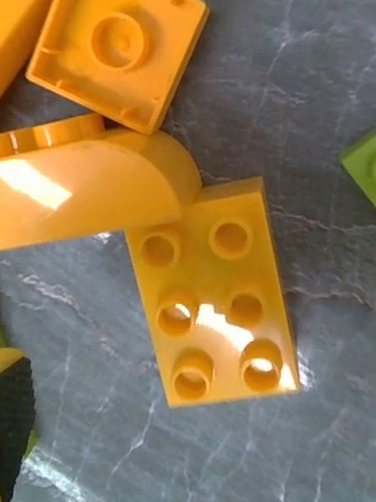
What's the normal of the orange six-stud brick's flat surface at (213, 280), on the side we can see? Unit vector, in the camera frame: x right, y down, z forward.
(-0.14, 0.34, -0.93)
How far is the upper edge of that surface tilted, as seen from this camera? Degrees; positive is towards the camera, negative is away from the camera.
23
